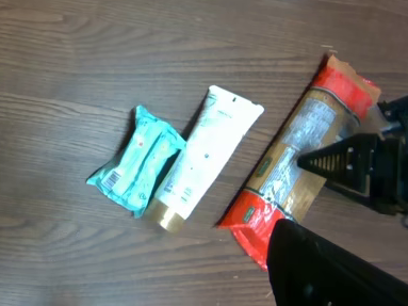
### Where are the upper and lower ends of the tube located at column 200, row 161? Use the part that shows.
column 242, row 96 and column 159, row 225

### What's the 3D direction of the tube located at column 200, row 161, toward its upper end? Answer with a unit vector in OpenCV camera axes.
x=0.50, y=-0.80, z=0.34

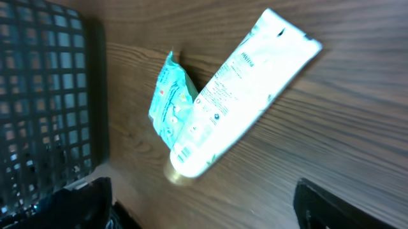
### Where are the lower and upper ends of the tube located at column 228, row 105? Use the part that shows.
column 168, row 180 and column 294, row 24

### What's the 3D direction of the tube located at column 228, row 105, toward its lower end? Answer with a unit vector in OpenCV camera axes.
x=-0.52, y=0.70, z=0.49

